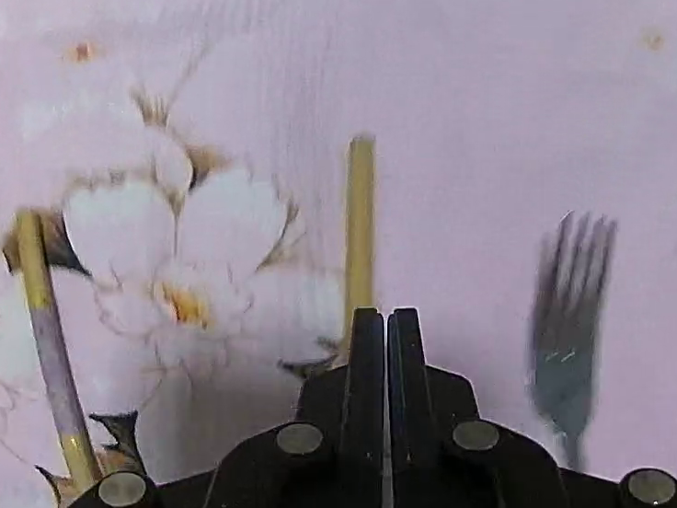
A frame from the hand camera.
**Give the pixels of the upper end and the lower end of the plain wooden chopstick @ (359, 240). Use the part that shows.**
(362, 136) and (357, 343)

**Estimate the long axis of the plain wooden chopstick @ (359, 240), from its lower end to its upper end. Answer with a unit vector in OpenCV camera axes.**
[0.04, -0.91, 0.41]

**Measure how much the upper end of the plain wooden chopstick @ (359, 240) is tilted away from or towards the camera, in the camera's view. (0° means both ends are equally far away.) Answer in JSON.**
{"direction": "away", "degrees": 27}

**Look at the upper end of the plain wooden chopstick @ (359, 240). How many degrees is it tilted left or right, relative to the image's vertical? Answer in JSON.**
{"direction": "right", "degrees": 1}

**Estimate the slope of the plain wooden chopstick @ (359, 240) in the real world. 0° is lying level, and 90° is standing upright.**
0 degrees.

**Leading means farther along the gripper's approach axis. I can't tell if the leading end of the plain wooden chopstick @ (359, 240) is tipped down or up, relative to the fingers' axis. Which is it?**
Up.

